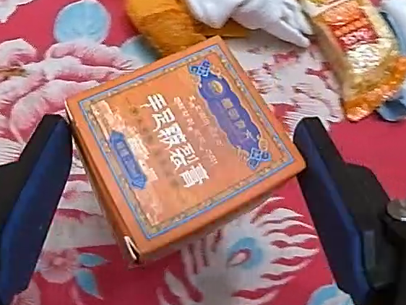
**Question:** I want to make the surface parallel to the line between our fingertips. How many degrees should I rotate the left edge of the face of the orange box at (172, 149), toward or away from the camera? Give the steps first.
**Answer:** Normal (right, down, forward): [0.12, -0.31, -0.94]
Line between the fingertips: [1.00, 0.00, 0.05]
Result: turn it away from the camera by 4°

